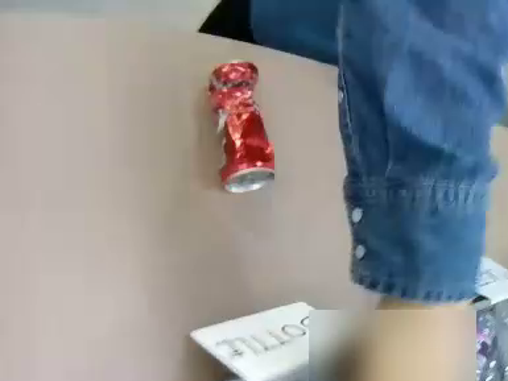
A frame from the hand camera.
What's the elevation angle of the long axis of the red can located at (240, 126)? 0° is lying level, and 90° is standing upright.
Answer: 2 deg
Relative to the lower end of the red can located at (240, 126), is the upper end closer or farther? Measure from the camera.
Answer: farther
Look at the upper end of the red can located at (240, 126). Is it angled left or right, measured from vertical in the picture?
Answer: left
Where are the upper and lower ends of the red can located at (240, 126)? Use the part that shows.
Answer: (228, 63) and (254, 190)
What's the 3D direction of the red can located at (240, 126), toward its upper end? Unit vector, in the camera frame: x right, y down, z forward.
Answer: (-0.23, -0.93, 0.29)
